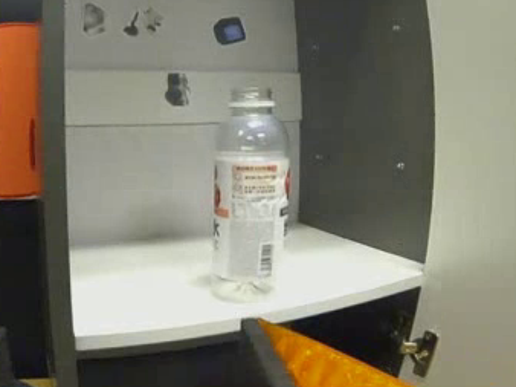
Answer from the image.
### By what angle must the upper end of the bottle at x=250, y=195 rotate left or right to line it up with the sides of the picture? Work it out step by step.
Ends: upper x=252, y=87; lower x=243, y=302
Result: turn it left by 2 degrees

